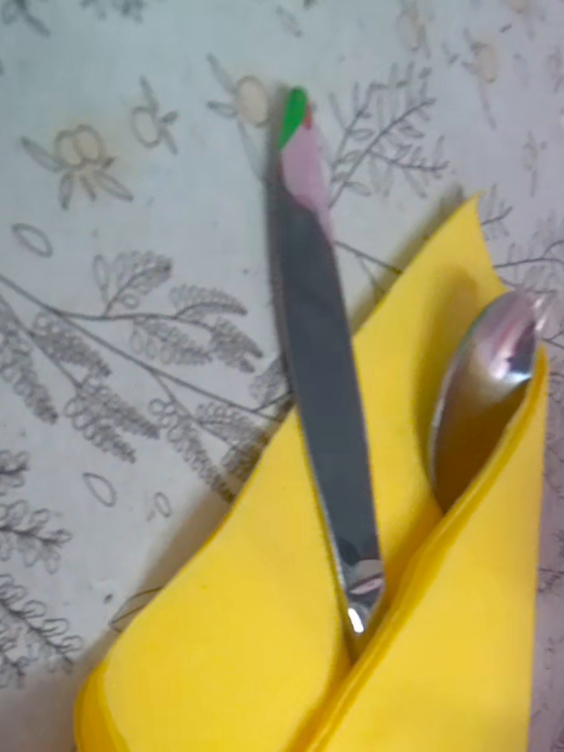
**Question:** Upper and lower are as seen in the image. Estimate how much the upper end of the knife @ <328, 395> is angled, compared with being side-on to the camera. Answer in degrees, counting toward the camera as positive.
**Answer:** -3

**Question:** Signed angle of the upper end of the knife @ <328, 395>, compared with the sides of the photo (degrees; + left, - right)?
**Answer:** 9

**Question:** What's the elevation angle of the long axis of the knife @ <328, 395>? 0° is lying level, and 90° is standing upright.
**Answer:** 3 deg

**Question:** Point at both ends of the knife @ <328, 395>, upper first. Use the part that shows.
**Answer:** <278, 95> and <371, 651>

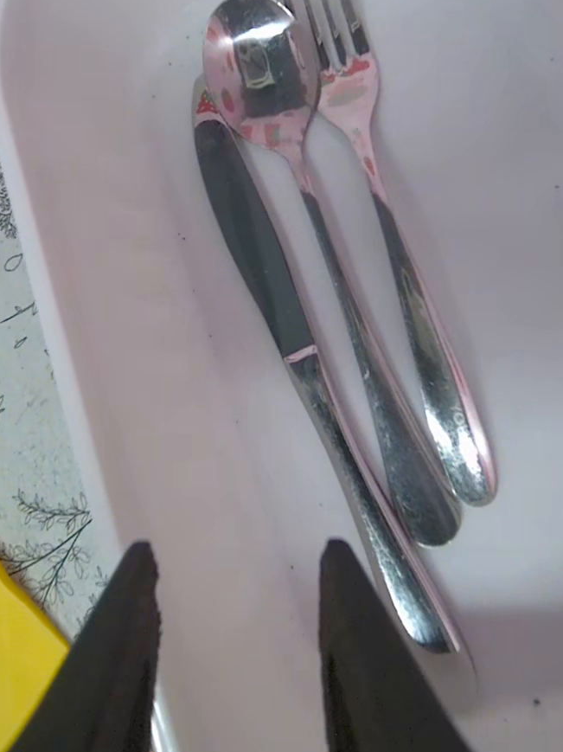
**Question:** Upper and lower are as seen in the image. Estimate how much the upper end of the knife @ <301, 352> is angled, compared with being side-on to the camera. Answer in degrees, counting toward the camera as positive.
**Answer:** -1

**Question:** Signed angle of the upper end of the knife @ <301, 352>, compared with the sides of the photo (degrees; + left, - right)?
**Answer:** 23

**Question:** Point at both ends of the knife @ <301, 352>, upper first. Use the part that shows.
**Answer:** <190, 93> and <434, 663>

